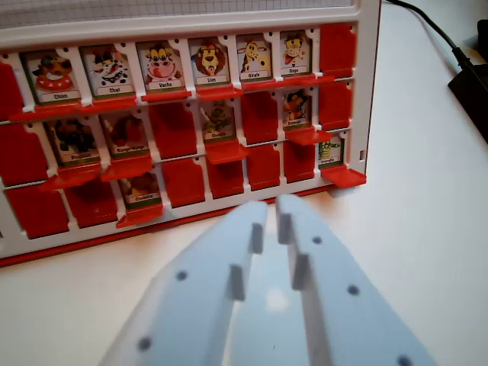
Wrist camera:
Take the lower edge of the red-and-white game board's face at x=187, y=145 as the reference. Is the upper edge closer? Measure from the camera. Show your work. Normal (right, down, forward): (0.27, 0.32, -0.91)
Result: Yes
